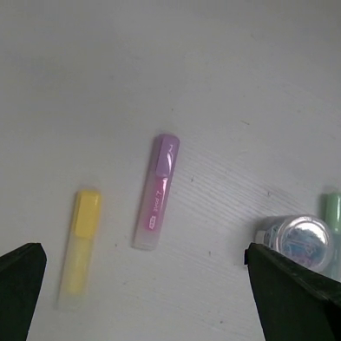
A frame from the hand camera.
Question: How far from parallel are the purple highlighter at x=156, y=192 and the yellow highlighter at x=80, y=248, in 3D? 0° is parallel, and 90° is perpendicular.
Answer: 4°

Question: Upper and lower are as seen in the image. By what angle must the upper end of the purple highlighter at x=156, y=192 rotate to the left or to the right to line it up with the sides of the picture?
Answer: turn it 12° left

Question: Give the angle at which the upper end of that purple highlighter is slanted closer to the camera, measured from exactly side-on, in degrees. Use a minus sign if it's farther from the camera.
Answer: -6

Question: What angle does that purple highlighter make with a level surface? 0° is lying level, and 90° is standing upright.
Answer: 1°

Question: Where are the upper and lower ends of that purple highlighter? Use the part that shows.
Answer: x=168, y=134 and x=143, y=249

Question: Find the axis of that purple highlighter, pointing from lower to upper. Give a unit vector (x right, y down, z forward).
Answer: x=0.21, y=-0.96, z=0.18

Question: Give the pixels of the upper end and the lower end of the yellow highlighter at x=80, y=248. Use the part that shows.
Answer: x=90, y=189 and x=69, y=309

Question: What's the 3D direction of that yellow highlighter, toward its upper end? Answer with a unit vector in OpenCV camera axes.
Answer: x=0.18, y=-0.98, z=0.12

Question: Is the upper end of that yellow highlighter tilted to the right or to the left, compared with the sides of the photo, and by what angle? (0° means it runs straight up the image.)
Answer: 10° right

